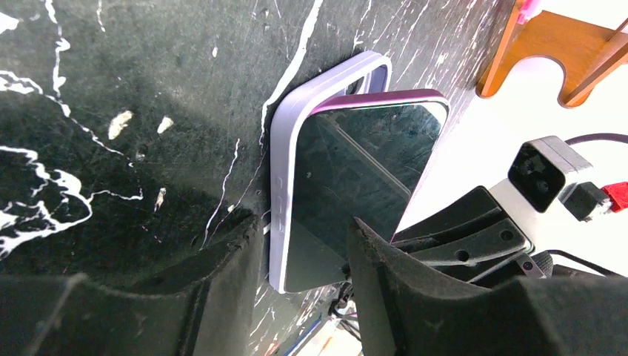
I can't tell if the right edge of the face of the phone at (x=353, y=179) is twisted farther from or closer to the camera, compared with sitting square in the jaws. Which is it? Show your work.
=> Normal (right, down, forward): x=0.32, y=0.66, z=-0.68
Line between the fingertips: x=1.00, y=0.00, z=0.02
Result: farther
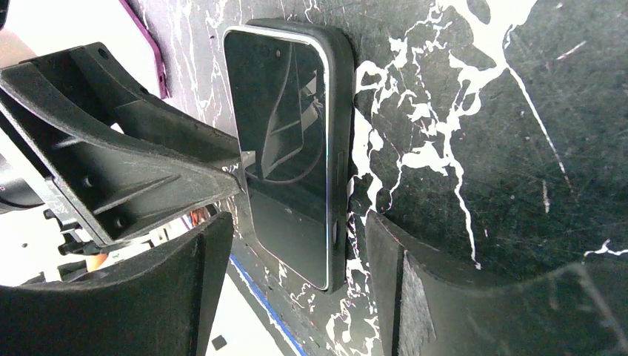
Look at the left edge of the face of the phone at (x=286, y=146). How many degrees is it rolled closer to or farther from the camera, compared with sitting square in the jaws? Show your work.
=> Normal (right, down, forward): x=-0.73, y=0.38, z=-0.57
Line between the fingertips: x=1.00, y=-0.01, z=0.01
Result: farther by 48 degrees
